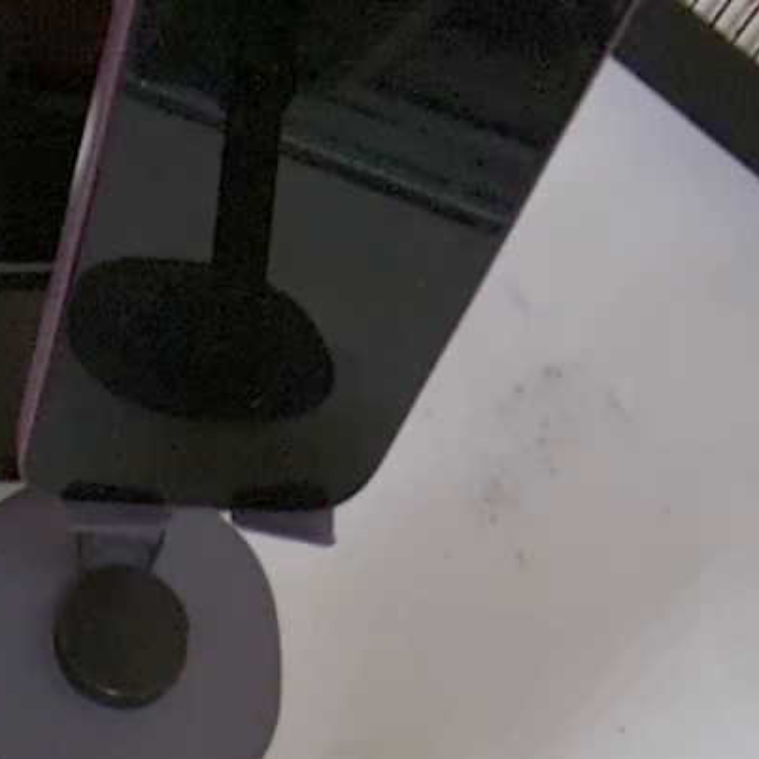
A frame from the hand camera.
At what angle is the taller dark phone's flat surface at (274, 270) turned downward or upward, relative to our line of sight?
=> 40° down.
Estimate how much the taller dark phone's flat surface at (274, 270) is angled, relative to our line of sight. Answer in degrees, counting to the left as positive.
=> -15
